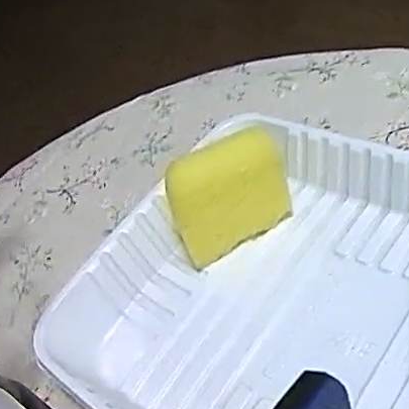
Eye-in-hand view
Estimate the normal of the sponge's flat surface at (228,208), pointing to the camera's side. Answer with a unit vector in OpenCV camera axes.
x=0.24, y=0.51, z=-0.83
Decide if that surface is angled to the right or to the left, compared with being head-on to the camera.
To the right
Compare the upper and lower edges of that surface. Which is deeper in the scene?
The lower edge
